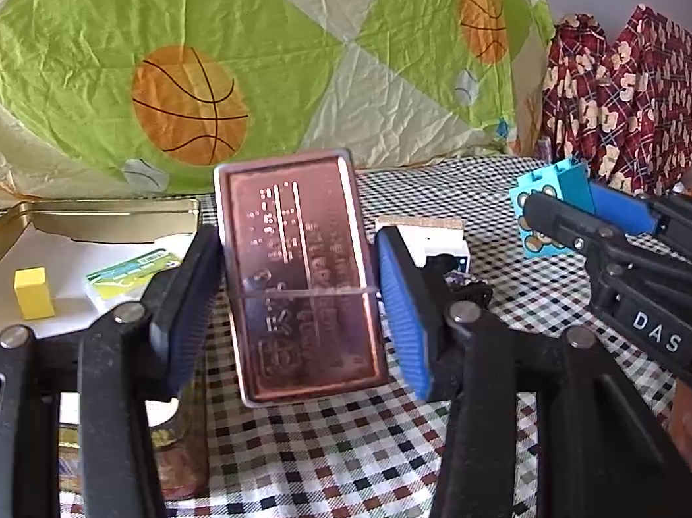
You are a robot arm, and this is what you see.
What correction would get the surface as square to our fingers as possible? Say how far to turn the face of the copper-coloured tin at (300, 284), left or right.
turn it right by 2°
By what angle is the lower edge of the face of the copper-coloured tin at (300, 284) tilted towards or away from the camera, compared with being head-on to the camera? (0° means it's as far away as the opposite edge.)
0°
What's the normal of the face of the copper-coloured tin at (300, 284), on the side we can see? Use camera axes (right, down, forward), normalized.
(0.11, -0.07, -0.99)
